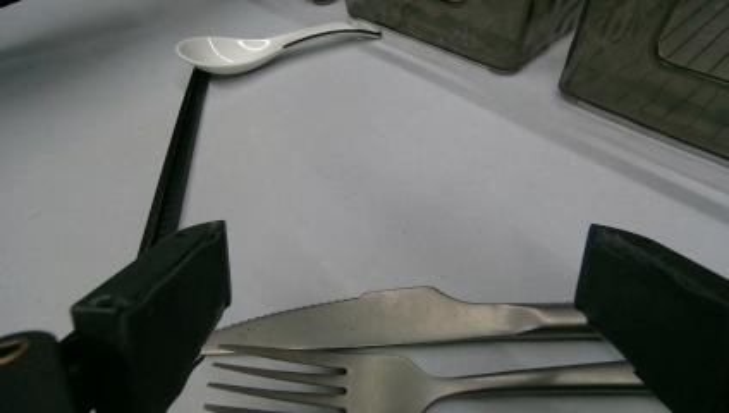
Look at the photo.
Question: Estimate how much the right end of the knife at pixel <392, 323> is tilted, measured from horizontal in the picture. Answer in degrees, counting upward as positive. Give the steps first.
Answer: Ends: right <592, 312>; left <203, 333>
Result: 3

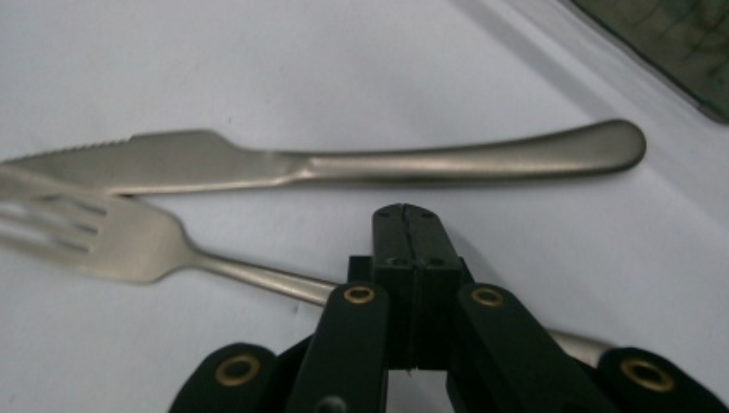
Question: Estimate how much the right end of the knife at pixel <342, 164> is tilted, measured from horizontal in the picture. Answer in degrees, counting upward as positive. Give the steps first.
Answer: Ends: right <644, 161>; left <8, 169>
Result: 1

